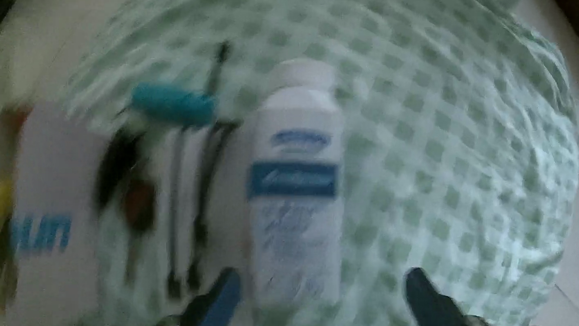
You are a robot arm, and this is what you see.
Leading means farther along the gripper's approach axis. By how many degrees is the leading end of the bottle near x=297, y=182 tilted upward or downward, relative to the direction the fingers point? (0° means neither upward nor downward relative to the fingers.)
up by 70°
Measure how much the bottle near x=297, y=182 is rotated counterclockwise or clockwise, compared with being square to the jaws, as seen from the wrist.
CW by 1°
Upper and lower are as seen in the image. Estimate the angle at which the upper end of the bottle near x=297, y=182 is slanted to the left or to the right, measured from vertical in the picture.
right by 2°
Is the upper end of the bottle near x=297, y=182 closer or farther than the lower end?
farther
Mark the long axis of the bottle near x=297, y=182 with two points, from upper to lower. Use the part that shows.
x=304, y=58 and x=295, y=306
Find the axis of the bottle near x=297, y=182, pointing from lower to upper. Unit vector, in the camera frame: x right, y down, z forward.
(0.04, -0.97, 0.25)
